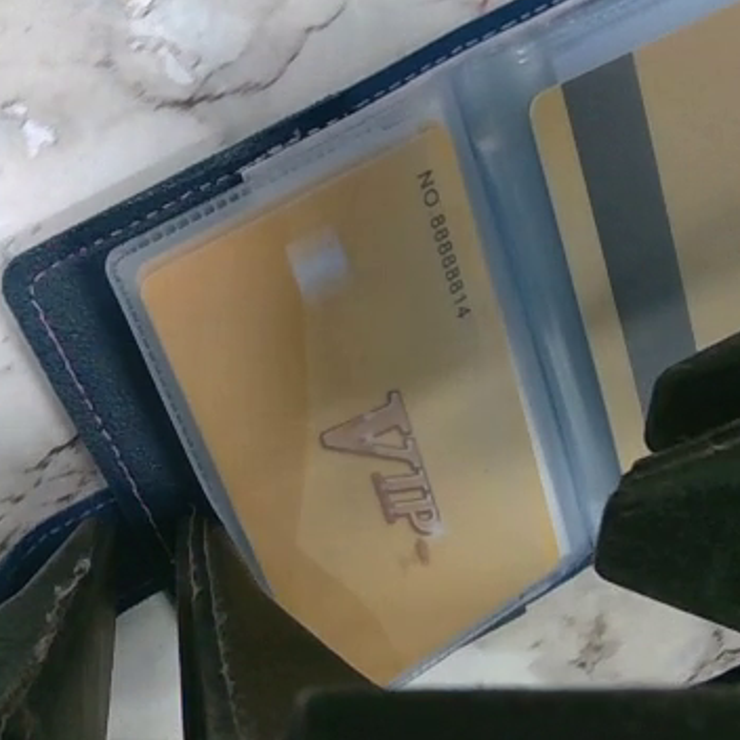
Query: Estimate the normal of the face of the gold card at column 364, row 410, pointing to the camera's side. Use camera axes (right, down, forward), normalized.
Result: (0.38, 0.22, -0.90)
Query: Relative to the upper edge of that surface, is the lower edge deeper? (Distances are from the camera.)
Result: yes
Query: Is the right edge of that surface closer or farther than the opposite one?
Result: farther
